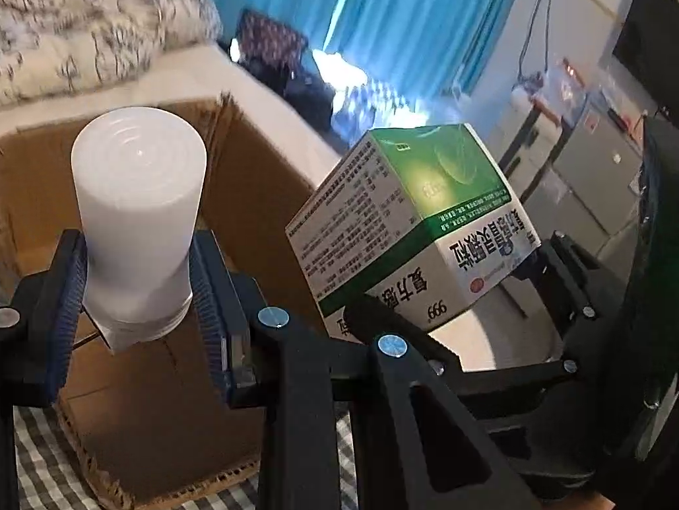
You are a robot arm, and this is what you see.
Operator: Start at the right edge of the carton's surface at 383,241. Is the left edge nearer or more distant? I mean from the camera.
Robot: More distant
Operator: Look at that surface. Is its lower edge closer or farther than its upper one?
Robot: Farther
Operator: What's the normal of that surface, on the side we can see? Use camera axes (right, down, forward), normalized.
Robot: (-0.67, 0.16, -0.73)
